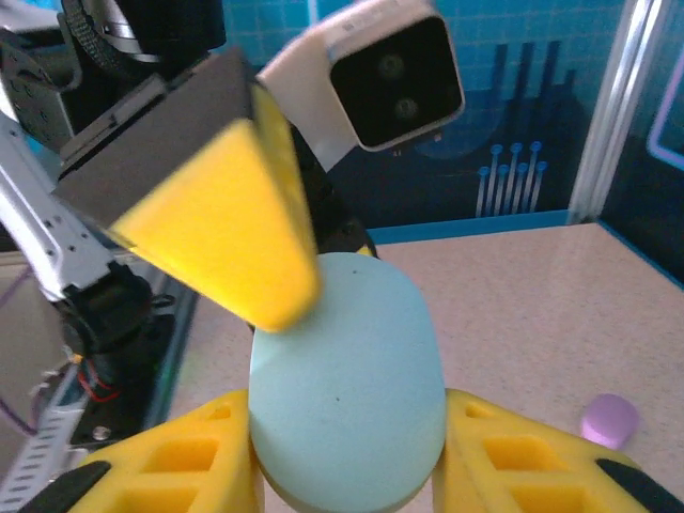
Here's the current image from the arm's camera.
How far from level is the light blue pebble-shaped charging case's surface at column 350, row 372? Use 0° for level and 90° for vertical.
21 degrees
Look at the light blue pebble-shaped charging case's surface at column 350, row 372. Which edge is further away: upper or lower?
Upper
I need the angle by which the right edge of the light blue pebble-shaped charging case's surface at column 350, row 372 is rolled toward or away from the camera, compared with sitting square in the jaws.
Away by 3 degrees
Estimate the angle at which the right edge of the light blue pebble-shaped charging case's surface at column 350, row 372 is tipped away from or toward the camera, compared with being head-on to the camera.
Away by 3 degrees
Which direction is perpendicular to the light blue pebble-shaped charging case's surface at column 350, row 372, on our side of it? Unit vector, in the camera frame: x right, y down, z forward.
(0.04, -0.60, -0.80)
